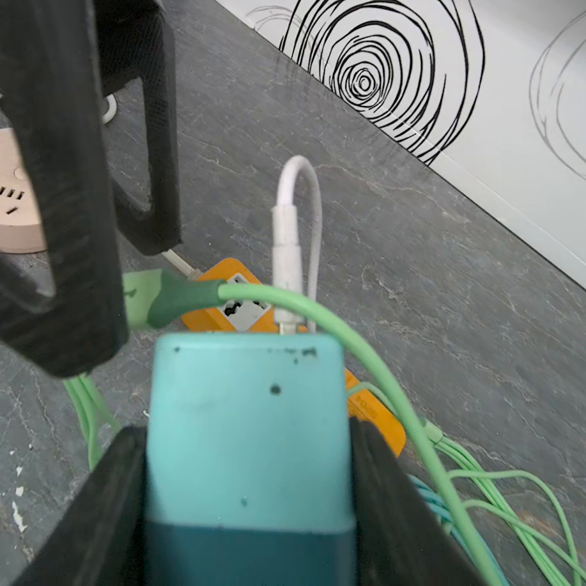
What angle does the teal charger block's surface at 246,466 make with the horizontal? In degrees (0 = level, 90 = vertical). 36 deg
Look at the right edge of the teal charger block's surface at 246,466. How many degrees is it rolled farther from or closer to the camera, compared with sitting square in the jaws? Closer by 4 deg
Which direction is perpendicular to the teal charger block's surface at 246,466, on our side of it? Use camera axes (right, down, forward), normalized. x=0.05, y=-0.09, z=-0.99
